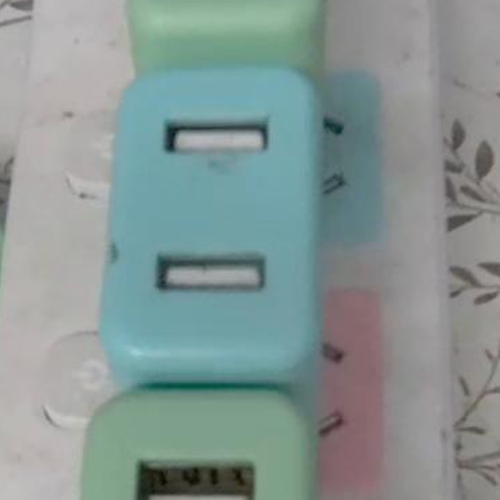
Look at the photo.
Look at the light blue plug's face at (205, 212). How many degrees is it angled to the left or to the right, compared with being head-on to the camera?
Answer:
To the left by 4 degrees
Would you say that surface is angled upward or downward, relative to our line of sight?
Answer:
Upward
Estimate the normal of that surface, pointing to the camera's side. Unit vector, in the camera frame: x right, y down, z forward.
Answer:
x=-0.02, y=-0.55, z=-0.84
